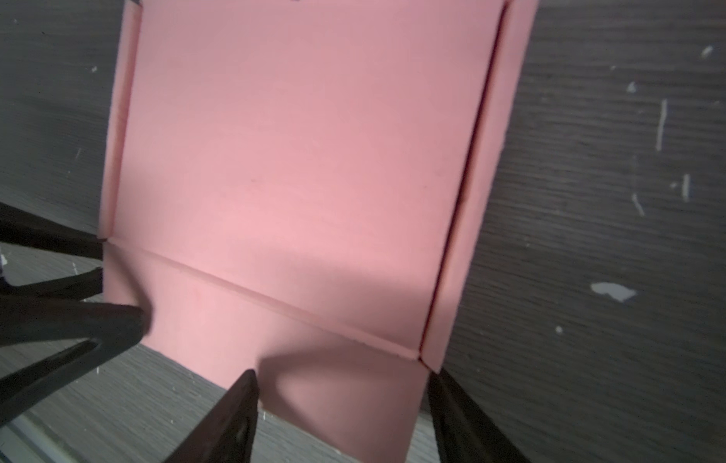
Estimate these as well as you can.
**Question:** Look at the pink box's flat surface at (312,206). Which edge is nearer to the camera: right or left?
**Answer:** right

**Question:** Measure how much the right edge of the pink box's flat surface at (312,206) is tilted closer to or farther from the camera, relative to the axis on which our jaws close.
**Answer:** closer by 18°

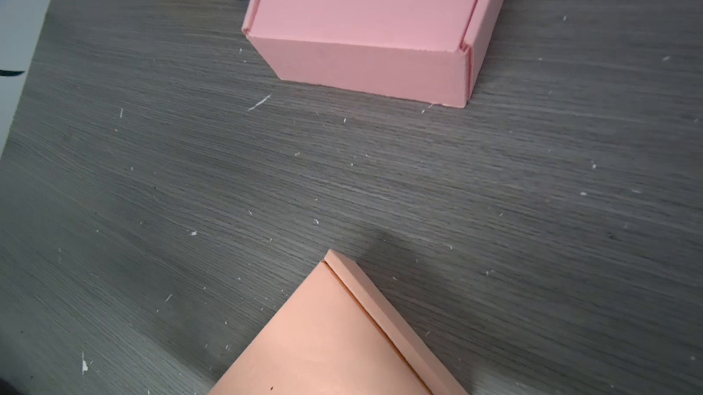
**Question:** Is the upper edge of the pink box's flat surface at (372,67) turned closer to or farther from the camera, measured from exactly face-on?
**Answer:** closer

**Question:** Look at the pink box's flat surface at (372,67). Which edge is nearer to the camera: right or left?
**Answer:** right

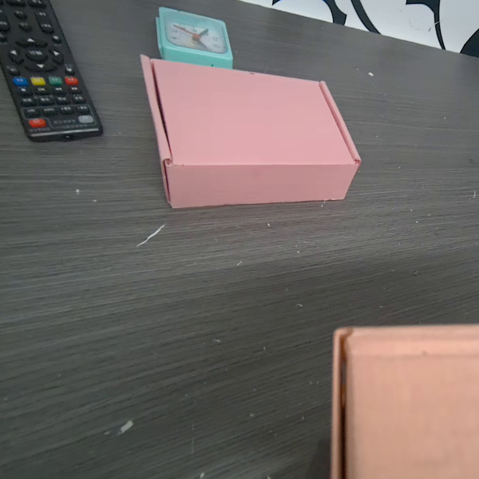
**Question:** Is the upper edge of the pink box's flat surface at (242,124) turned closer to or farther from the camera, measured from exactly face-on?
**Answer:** farther

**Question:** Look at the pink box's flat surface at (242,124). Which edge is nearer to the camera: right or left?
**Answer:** left

